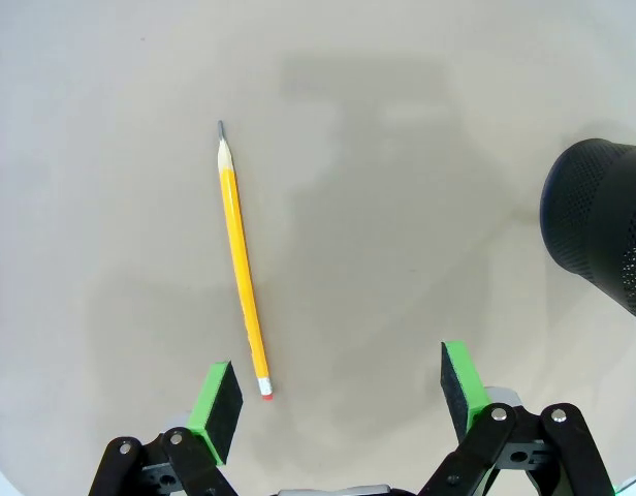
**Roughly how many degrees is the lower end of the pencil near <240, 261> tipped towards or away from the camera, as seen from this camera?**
away by 18 degrees

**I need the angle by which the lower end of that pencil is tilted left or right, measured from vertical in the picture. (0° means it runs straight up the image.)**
right by 10 degrees

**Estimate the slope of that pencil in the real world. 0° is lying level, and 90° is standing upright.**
1 degree

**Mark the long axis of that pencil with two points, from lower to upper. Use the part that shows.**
<268, 399> and <220, 121>

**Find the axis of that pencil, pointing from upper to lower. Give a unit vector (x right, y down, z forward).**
[0.11, 0.96, 0.27]

